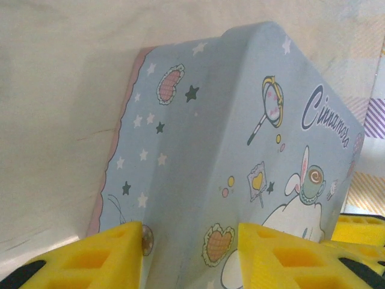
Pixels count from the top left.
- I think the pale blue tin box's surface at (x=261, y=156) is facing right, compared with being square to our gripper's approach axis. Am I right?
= Yes.
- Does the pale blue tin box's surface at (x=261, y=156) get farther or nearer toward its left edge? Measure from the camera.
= Nearer.
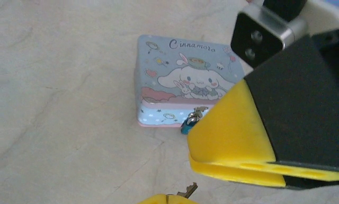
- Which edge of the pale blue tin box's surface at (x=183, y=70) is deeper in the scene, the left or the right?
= Right.
